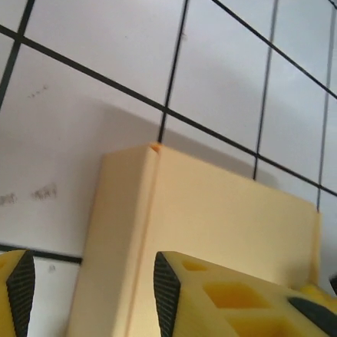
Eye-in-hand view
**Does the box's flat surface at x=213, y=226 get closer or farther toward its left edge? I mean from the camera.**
Closer

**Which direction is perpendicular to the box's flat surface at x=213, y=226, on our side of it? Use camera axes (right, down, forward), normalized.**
[0.68, -0.05, -0.73]

